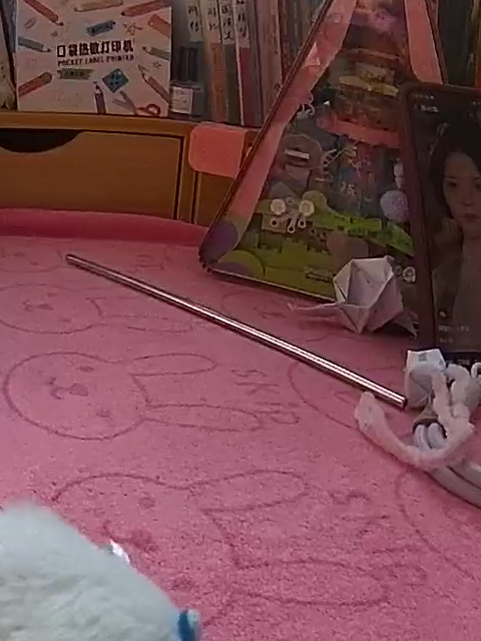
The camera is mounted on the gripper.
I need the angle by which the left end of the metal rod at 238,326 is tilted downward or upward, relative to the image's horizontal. 23 deg up
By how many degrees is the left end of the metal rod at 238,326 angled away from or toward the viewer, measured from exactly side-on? 34 deg away
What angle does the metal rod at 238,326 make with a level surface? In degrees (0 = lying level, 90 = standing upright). 0 deg
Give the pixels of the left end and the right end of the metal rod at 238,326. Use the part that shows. 65,257 and 405,404
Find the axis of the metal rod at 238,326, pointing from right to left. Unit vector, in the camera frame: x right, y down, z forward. x=-0.79, y=-0.32, z=0.52
